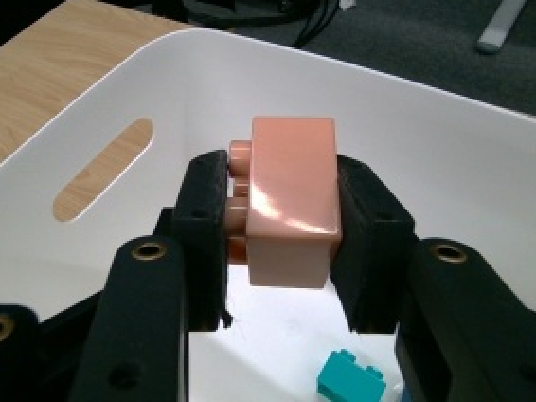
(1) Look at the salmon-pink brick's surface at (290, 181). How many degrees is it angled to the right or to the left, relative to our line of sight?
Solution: 3 degrees right
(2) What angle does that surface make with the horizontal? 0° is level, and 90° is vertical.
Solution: 8 degrees
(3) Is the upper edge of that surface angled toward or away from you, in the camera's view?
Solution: Away
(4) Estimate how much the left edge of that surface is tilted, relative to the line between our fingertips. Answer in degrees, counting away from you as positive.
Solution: 4
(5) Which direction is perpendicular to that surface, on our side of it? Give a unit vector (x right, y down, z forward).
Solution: (-0.01, -0.48, -0.88)
